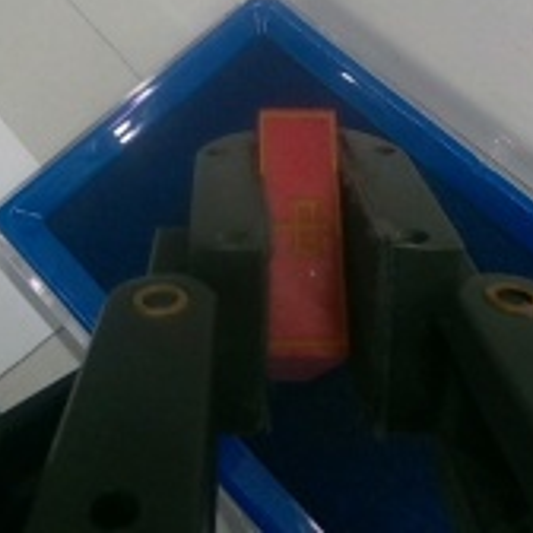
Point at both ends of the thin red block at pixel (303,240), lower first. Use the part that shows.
(309,379) and (297,107)

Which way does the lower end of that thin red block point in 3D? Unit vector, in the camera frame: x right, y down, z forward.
x=0.02, y=0.97, z=-0.25

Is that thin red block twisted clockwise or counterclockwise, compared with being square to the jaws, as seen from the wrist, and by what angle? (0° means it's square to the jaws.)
0°

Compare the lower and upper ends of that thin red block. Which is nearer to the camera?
the lower end

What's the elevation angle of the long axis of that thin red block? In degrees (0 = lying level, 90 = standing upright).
1°

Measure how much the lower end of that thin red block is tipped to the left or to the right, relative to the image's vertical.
to the right by 2°

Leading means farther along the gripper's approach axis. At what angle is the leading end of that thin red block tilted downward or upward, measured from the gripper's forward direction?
upward by 48°

